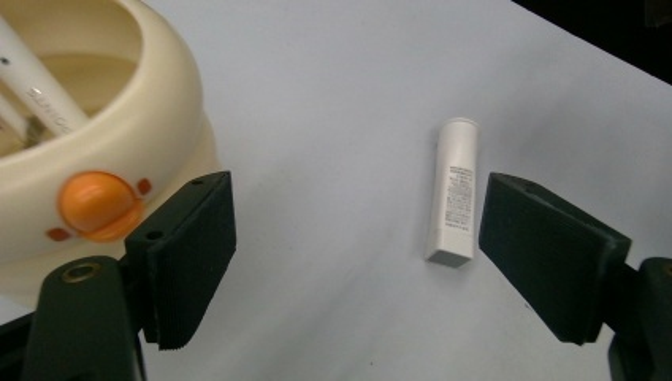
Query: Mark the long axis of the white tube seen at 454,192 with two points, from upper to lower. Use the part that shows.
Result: 458,118 and 449,265
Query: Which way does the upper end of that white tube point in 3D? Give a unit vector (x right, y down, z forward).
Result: [0.22, -0.84, 0.49]
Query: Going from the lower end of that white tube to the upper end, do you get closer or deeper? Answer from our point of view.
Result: deeper
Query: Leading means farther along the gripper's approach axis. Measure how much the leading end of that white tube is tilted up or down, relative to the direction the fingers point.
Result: 42 degrees up
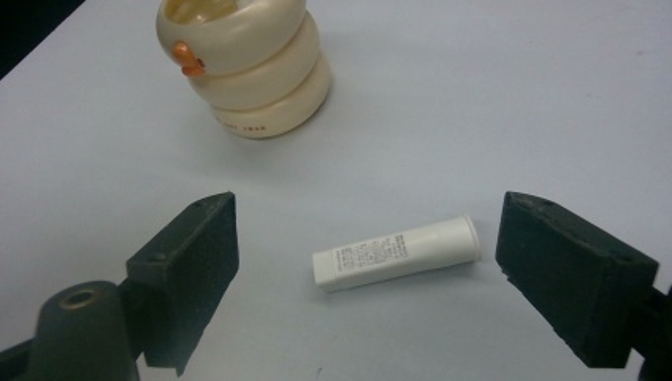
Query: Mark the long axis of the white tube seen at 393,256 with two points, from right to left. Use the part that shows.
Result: 477,237 and 314,274
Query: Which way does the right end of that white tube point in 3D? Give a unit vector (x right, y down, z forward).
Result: [0.96, -0.25, -0.15]
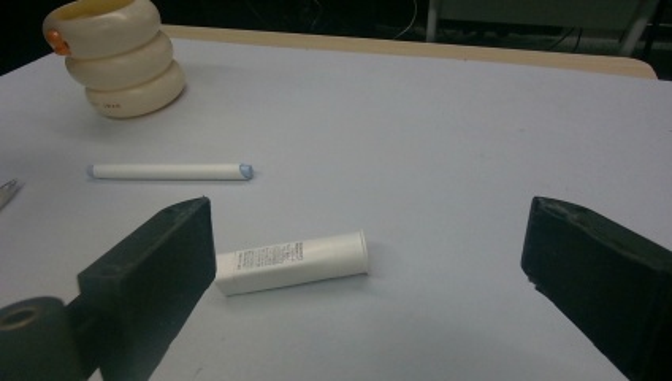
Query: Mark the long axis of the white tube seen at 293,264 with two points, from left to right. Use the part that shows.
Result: 214,276 and 368,252
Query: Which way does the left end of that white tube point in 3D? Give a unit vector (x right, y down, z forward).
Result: [-0.99, 0.16, 0.02]
